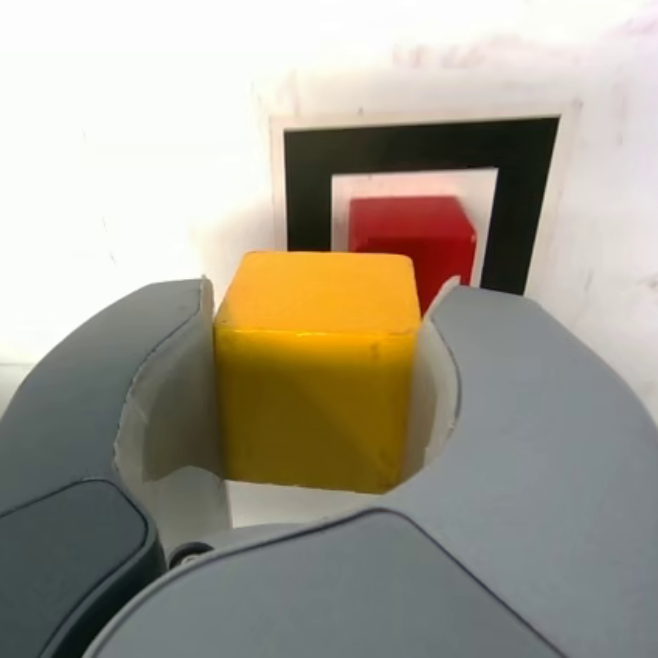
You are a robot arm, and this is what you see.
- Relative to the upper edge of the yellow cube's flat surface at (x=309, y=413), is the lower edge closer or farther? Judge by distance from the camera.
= farther
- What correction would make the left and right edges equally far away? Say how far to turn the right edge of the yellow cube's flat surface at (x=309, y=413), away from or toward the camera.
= turn it away from the camera by 7 degrees
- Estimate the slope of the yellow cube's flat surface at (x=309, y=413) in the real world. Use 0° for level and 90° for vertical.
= 8 degrees
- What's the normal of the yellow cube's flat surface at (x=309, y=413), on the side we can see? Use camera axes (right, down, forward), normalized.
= [-0.07, 0.42, -0.90]
